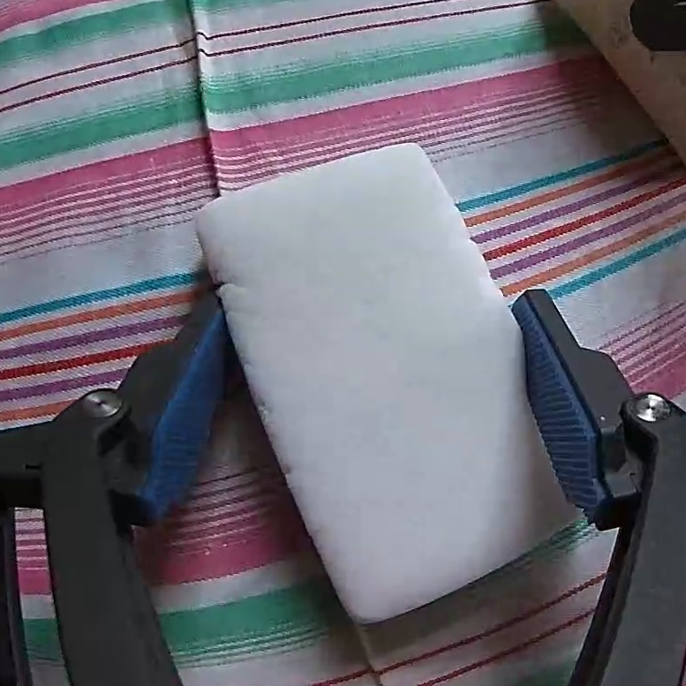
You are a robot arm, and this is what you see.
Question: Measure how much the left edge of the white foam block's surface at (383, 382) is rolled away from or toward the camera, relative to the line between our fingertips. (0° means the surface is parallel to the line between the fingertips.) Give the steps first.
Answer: Normal (right, down, forward): [0.02, -0.20, -0.98]
Line between the fingertips: [1.00, 0.01, -0.04]
Result: 3 deg toward

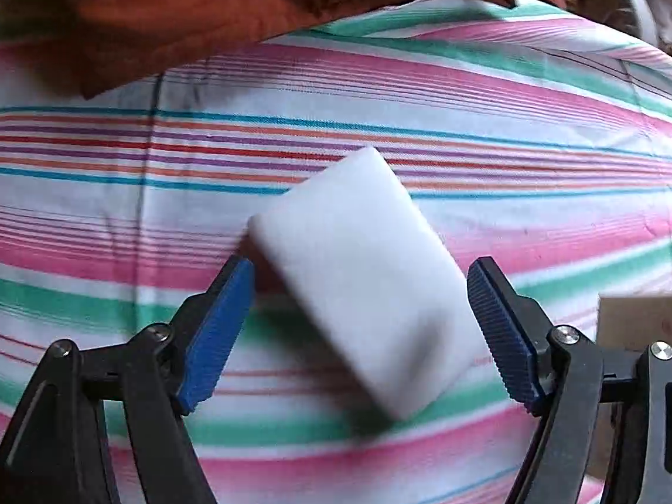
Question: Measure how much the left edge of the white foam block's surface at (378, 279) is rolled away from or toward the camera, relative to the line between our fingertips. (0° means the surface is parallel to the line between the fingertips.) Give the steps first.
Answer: Normal (right, down, forward): [0.22, -0.07, -0.97]
Line between the fingertips: [1.00, 0.01, -0.05]
Result: 16 deg toward

